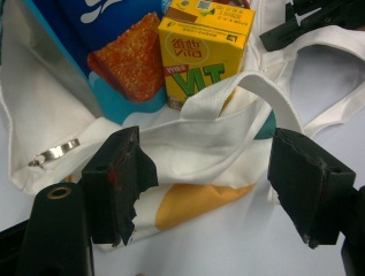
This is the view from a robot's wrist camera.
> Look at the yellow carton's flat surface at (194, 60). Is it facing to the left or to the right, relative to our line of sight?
to the left
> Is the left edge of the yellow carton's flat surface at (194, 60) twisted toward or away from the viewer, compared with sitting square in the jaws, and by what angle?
18° away from the viewer
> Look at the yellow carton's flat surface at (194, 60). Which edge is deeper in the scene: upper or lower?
the lower edge
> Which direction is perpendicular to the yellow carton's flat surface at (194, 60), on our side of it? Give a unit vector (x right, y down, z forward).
x=-0.31, y=0.86, z=-0.41
